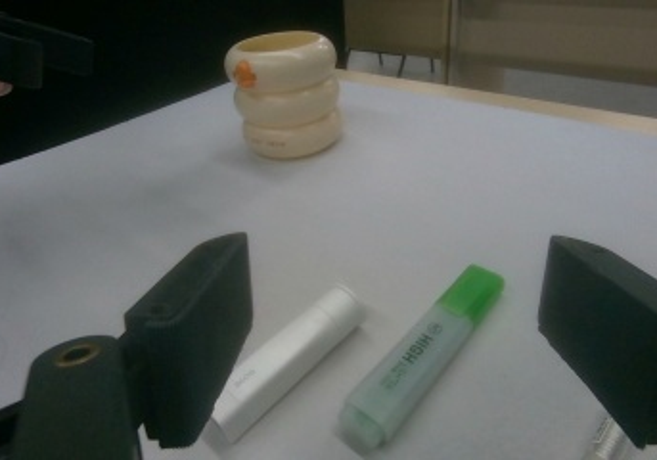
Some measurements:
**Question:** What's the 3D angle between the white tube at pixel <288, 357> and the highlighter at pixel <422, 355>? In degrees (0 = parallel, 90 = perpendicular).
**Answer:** 7 deg

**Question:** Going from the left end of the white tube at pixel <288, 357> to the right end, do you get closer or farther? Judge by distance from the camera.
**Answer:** farther

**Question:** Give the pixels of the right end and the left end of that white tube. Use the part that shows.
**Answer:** <353, 298> and <215, 423>

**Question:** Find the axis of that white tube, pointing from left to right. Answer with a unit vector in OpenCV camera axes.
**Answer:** x=0.71, y=-0.54, z=0.45

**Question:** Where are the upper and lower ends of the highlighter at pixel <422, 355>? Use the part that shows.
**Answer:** <491, 270> and <349, 445>

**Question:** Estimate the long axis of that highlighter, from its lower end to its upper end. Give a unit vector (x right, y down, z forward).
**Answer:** x=0.68, y=-0.49, z=0.55

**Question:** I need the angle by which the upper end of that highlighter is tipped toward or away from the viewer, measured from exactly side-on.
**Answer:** away by 34 deg

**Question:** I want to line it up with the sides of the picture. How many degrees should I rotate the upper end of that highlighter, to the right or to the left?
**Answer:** turn it left by 39 deg

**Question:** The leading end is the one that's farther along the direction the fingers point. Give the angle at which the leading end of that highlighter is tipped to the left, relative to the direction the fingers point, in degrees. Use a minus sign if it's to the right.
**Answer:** -42

